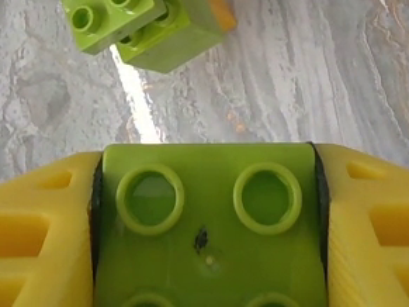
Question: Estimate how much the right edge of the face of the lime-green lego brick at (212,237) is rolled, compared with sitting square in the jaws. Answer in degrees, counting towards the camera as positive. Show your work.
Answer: Normal (right, down, forward): [0.01, -0.18, -0.98]
Line between the fingertips: [1.00, -0.02, -0.01]
Result: -1

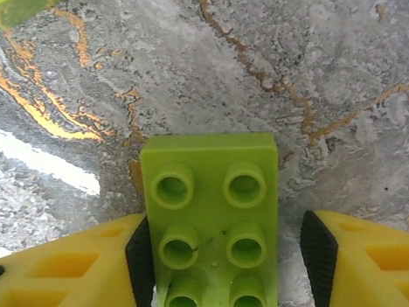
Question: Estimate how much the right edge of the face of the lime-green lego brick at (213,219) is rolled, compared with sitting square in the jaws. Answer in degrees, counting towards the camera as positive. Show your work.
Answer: Normal (right, down, forward): [-0.06, 0.39, -0.92]
Line between the fingertips: [1.00, -0.01, -0.07]
Result: 0

